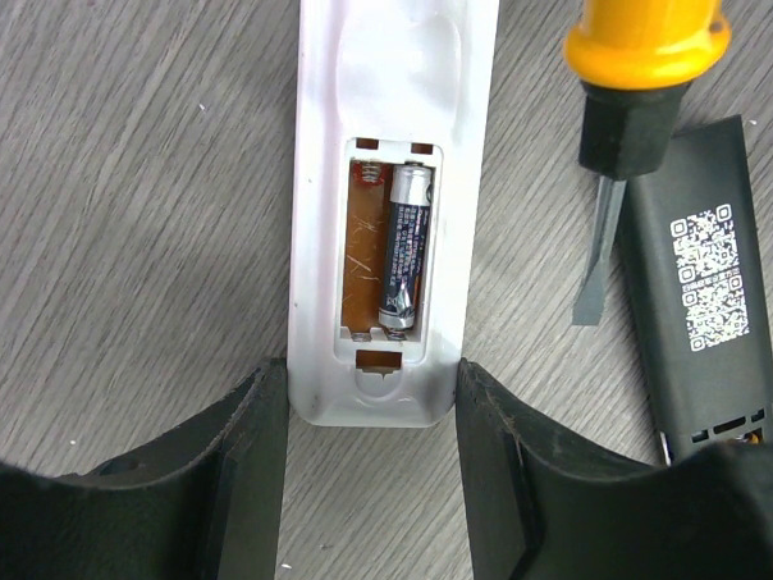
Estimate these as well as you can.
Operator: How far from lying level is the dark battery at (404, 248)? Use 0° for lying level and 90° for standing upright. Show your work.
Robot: Ends: upper (414, 165); lower (394, 329)
Axis, lower to upper (right, down, forward): [0.12, -0.98, -0.18]
Up: [0.11, 0.16, -0.98]
Result: 1°.
